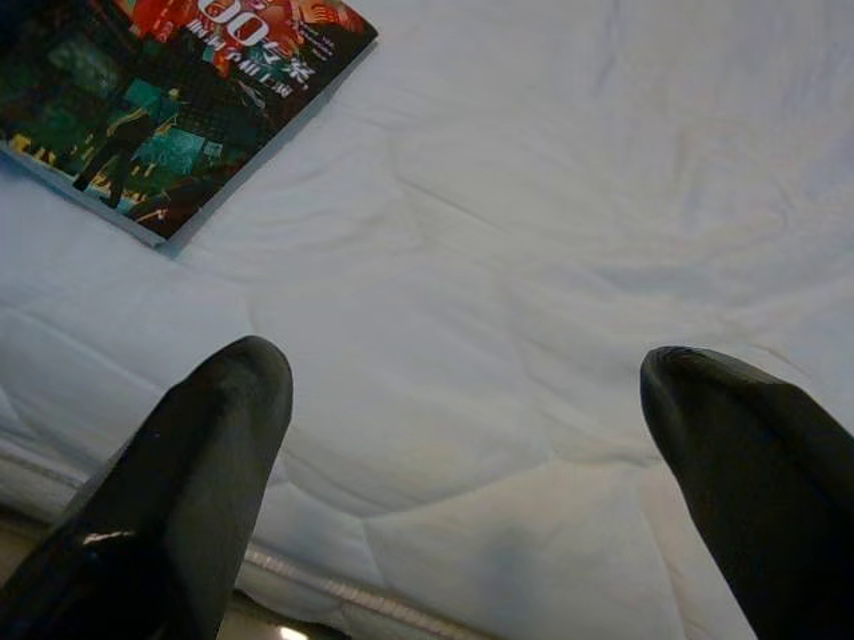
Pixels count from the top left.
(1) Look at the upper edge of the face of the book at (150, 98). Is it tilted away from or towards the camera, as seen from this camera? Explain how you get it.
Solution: Normal (right, down, forward): [0.22, -0.43, -0.88]
Result: away
